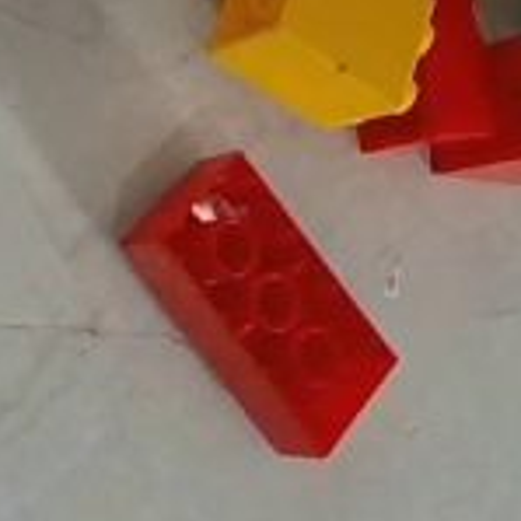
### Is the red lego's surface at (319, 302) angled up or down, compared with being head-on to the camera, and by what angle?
4 degrees up.

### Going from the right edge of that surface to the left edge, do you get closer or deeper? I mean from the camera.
Closer.

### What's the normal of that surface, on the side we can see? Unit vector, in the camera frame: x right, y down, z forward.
(0.49, -0.07, -0.87)

